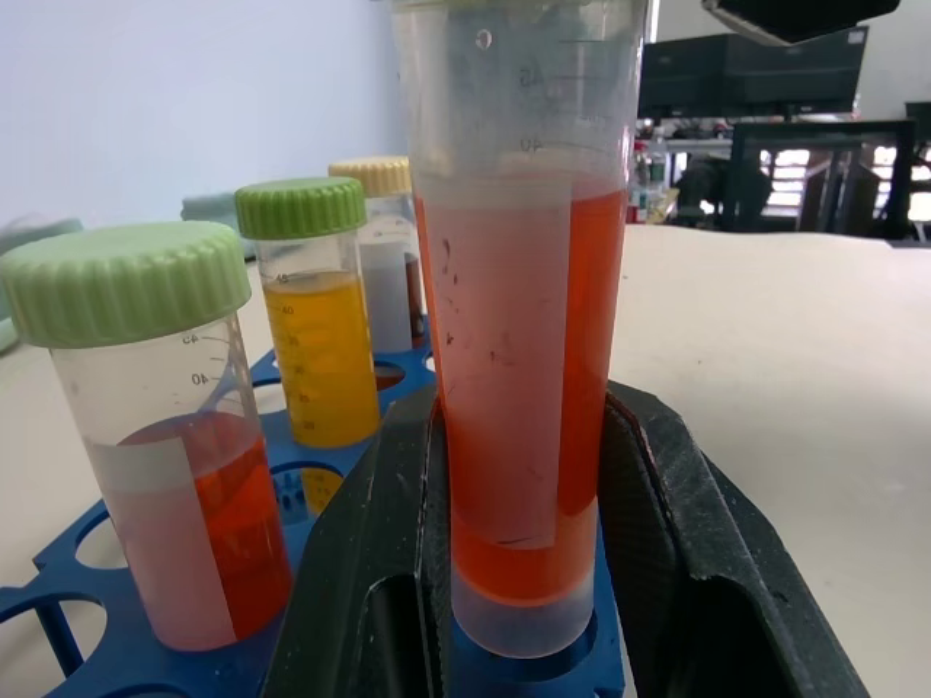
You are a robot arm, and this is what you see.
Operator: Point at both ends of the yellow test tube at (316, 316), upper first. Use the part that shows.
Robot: (290, 180) and (342, 446)
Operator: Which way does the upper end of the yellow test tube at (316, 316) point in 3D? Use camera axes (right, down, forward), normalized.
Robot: x=-0.07, y=-0.90, z=-0.42
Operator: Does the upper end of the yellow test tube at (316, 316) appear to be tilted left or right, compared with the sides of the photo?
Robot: Left.
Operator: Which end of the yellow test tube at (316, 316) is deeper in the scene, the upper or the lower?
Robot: The lower end.
